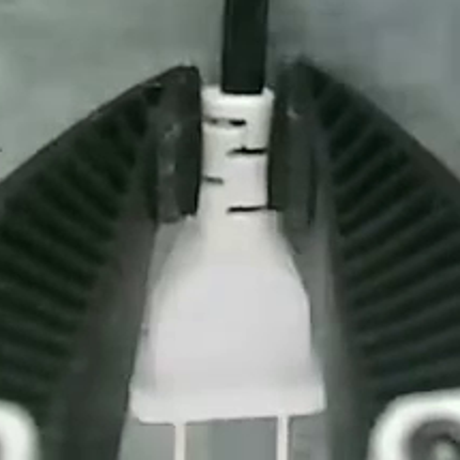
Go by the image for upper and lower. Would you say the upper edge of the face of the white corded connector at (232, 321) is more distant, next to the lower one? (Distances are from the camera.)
No.

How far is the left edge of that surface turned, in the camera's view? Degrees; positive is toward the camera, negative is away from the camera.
0

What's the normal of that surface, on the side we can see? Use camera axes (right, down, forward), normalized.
(-0.01, 0.08, -1.00)

